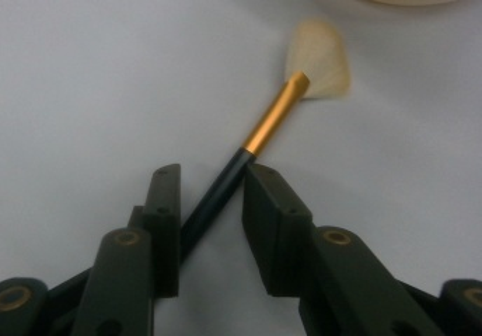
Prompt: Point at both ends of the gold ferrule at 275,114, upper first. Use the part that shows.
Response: 305,74 and 248,151

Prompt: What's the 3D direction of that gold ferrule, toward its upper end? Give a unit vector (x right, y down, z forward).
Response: x=0.58, y=-0.79, z=0.20

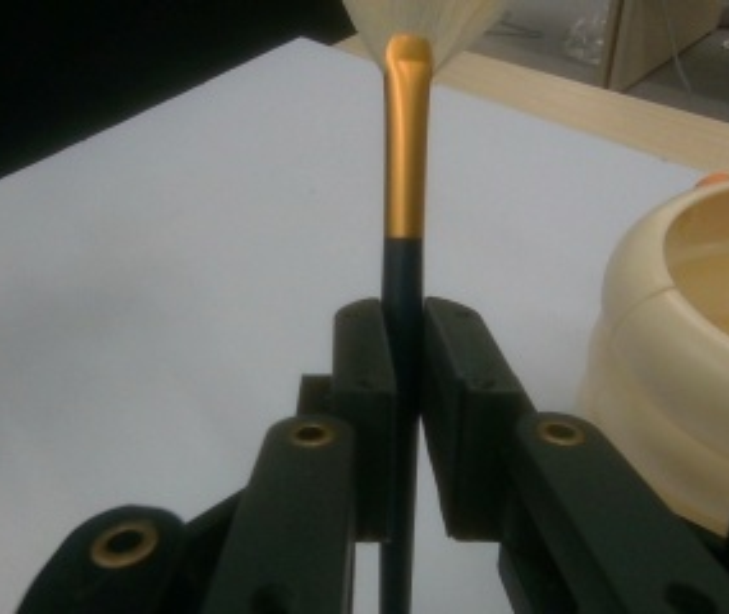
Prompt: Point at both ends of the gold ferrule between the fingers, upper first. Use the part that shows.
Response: 408,34 and 403,236

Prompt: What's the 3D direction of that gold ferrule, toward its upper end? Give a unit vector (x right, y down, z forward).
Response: x=0.03, y=-1.00, z=-0.02

